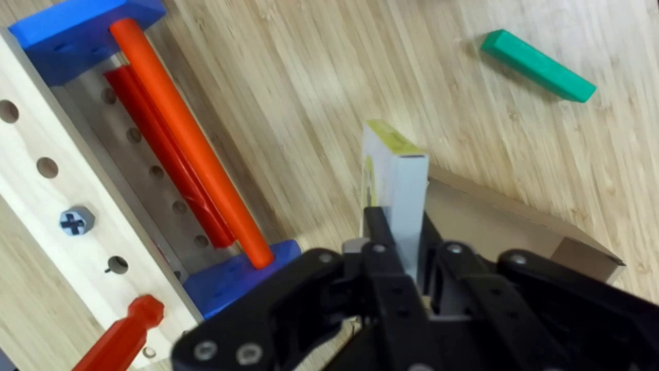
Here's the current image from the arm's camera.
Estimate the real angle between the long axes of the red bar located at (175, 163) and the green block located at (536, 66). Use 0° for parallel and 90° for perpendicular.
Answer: 35 degrees
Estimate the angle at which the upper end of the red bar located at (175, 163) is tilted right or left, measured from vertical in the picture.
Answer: left by 32 degrees
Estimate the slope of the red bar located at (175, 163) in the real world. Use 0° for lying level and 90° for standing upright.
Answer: 0 degrees
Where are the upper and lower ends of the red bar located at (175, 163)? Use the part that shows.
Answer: (115, 69) and (227, 247)
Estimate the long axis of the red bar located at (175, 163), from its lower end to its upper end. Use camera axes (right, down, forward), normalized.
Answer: (-0.44, -0.86, -0.25)
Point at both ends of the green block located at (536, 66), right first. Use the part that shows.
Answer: (588, 99) and (487, 36)
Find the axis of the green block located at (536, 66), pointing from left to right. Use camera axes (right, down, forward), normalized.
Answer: (0.87, 0.47, 0.10)
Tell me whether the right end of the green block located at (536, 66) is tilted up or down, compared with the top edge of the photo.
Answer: down
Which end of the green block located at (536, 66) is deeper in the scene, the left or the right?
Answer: right
